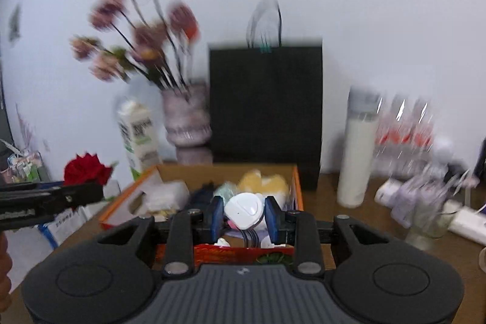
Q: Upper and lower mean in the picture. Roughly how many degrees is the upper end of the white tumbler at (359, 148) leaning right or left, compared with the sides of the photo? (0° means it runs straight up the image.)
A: right by 8°
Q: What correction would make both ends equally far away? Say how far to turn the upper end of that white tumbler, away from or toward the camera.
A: turn it away from the camera by 21°
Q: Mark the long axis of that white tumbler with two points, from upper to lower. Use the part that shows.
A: (365, 88) and (348, 208)
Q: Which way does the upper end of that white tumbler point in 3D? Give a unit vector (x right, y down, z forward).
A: (-0.04, -0.91, -0.42)
